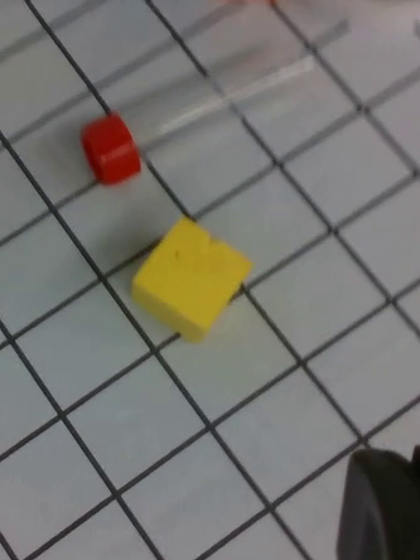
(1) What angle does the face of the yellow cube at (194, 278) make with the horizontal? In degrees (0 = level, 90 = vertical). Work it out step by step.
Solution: Normal (right, down, forward): [0.08, -0.33, -0.94]
Up: [0.09, -0.32, -0.94]
Result: 1 degree
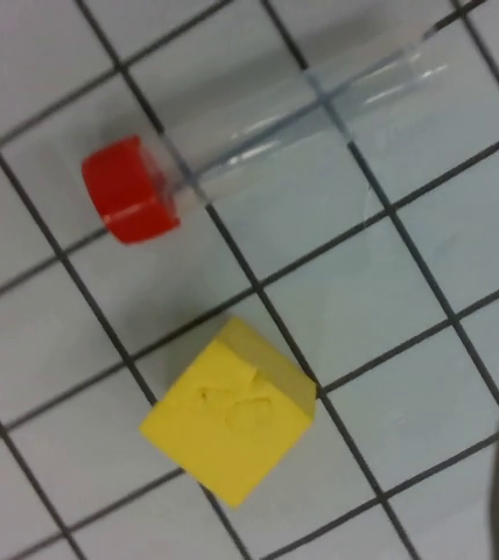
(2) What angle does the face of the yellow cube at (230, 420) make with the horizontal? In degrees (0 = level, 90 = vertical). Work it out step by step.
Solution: Normal (right, down, forward): [-0.15, 0.07, -0.99]
Up: [-0.13, 0.05, -0.99]
Result: 1 degree
